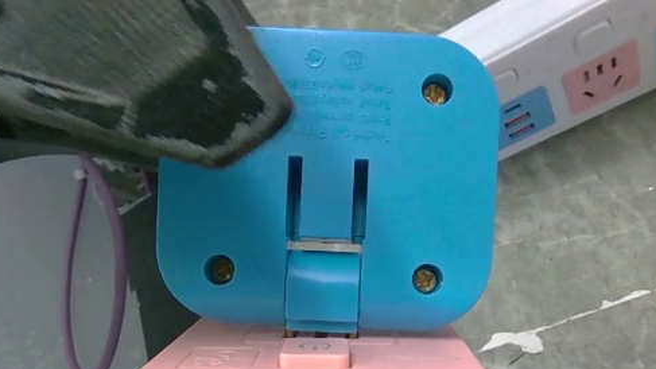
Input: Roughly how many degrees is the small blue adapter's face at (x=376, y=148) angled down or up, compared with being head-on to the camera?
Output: Up by 13°.
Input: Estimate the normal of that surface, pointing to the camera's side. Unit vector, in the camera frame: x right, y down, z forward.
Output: x=-0.13, y=-0.16, z=-0.98
